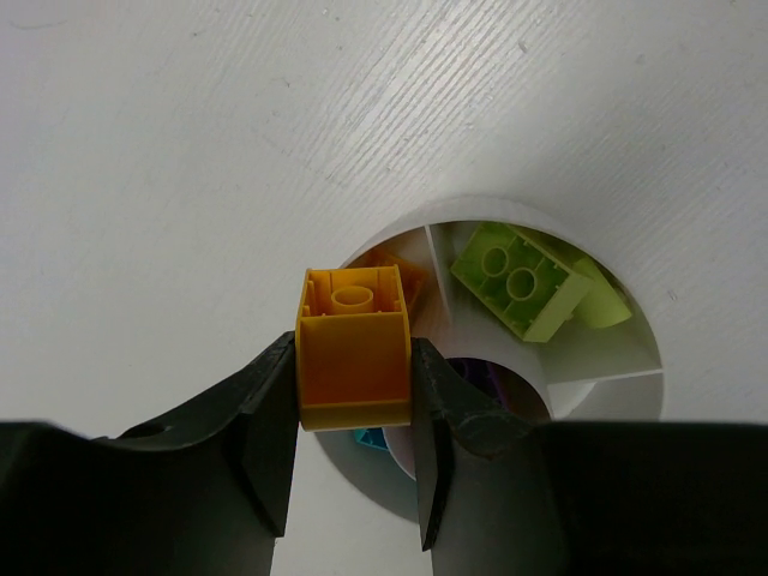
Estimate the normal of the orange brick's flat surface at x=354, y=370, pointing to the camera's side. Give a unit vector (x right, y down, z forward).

x=0.03, y=-0.09, z=-1.00

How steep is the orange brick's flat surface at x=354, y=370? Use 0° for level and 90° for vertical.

26 degrees

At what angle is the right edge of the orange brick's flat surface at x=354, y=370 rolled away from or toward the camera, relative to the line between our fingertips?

1 degree away from the camera

